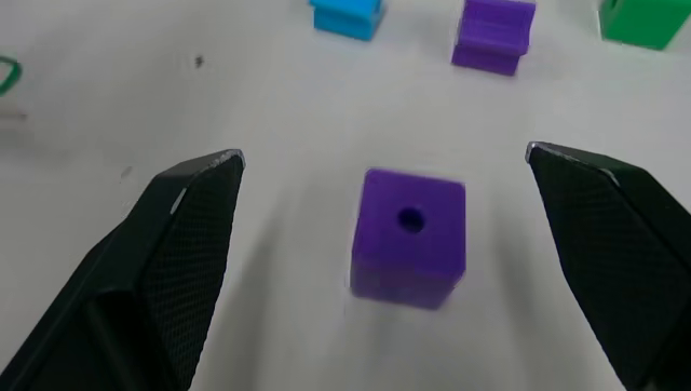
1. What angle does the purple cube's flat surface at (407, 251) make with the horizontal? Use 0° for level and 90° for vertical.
4 degrees.
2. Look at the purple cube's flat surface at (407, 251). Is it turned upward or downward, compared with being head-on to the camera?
Up.
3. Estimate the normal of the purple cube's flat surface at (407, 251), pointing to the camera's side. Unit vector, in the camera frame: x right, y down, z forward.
[-0.04, -0.49, -0.87]
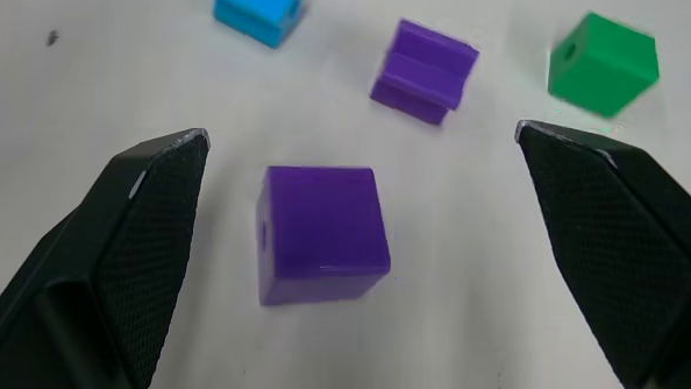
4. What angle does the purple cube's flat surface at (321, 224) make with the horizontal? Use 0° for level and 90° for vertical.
1 degree.
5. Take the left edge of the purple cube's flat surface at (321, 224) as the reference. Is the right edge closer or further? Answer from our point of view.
Further.
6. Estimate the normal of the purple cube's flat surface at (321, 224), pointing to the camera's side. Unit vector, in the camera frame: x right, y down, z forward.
[0.25, -0.45, -0.86]
